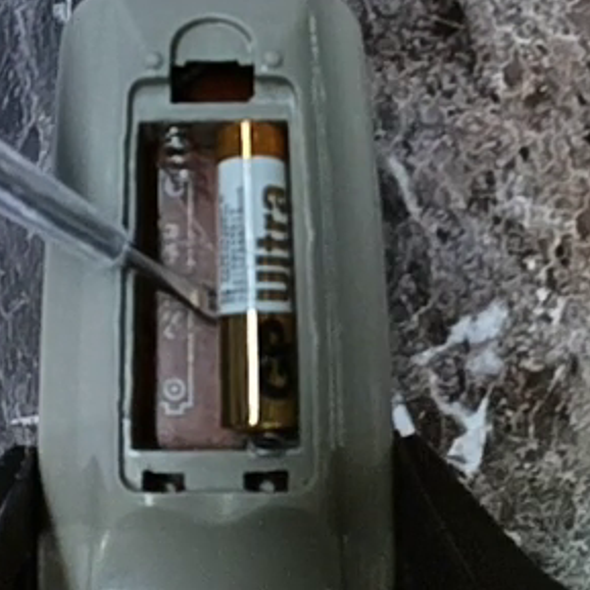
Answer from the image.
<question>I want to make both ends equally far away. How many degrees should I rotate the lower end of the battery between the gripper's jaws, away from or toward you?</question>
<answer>turn it away from me by 8 degrees</answer>
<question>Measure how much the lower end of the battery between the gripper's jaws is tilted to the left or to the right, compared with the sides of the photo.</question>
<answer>right by 3 degrees</answer>
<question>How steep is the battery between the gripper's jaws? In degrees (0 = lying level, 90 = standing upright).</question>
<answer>7 degrees</answer>
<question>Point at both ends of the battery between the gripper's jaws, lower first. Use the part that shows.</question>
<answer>(263, 447) and (248, 122)</answer>
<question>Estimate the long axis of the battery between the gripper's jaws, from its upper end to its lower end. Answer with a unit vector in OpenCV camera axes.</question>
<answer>x=0.06, y=0.99, z=-0.11</answer>
